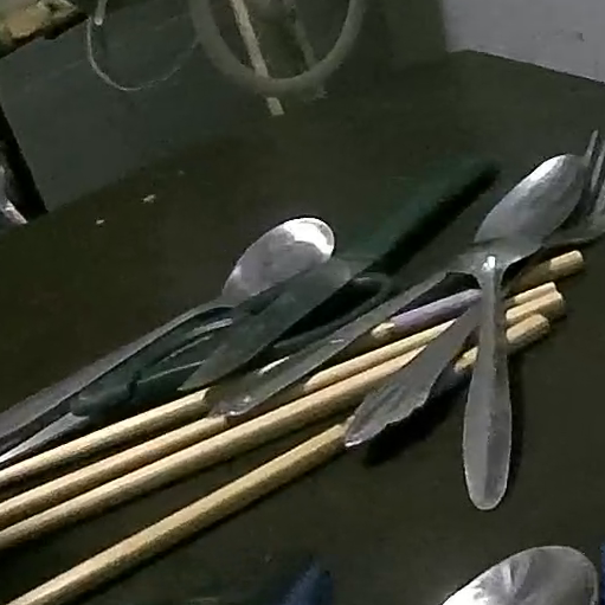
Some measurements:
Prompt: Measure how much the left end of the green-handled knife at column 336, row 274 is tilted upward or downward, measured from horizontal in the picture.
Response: Downward by 37 deg

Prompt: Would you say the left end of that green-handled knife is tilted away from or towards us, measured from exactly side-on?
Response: Towards us

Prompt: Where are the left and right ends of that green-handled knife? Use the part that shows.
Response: column 183, row 390 and column 491, row 161

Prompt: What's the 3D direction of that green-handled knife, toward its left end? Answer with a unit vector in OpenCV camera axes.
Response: [-0.64, 0.48, -0.60]

